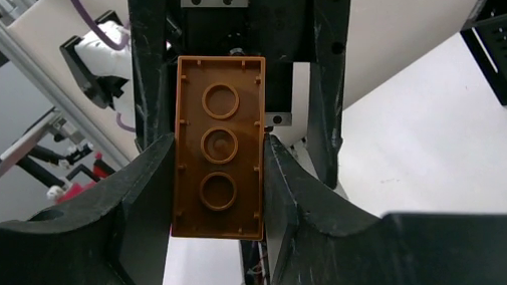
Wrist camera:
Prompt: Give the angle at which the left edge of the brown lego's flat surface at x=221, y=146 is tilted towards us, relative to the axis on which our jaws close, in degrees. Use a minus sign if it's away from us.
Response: -1

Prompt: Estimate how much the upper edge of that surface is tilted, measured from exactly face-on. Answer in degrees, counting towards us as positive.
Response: -7

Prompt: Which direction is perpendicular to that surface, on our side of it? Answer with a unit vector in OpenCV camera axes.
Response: (0.02, -0.13, -0.99)

